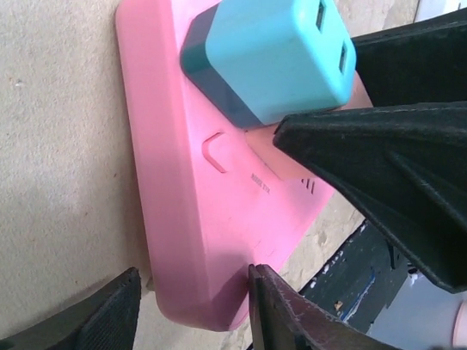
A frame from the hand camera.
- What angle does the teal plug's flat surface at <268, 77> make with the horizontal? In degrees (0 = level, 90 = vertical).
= 73 degrees
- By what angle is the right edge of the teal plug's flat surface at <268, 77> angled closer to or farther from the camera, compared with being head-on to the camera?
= closer to the camera by 10 degrees
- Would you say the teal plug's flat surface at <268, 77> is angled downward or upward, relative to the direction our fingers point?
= downward
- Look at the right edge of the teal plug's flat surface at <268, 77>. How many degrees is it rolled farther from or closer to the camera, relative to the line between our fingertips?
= closer to the camera by 11 degrees
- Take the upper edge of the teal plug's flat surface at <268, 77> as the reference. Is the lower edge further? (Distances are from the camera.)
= yes
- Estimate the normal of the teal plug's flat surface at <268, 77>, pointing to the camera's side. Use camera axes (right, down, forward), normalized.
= [-0.18, 0.84, -0.51]
